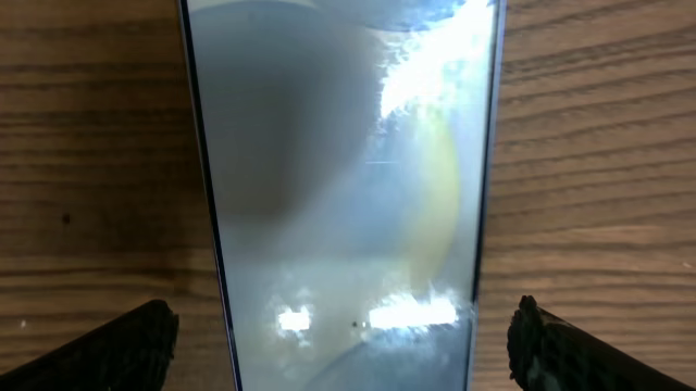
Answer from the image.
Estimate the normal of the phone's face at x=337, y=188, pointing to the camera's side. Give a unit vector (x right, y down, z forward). x=0.05, y=0.28, z=-0.96
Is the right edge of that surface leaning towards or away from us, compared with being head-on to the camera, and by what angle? 2° away
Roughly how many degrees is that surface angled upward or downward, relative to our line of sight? 15° down
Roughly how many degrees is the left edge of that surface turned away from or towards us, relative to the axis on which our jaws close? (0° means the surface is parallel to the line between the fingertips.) 3° towards
